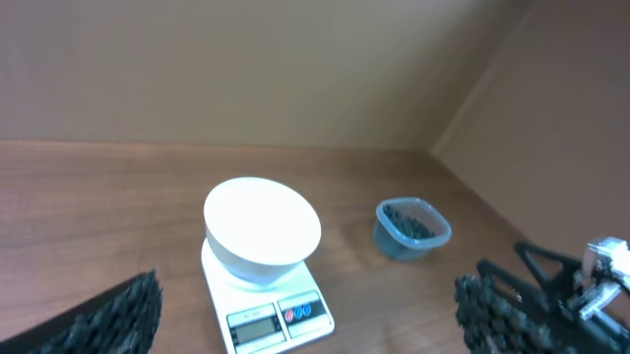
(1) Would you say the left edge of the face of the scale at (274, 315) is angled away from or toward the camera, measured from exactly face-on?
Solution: Toward the camera.
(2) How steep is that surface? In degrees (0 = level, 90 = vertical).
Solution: 6°.
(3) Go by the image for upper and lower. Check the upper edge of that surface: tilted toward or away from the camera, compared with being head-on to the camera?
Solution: Away from the camera.
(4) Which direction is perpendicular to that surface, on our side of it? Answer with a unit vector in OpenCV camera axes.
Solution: [0.38, -0.70, -0.60]
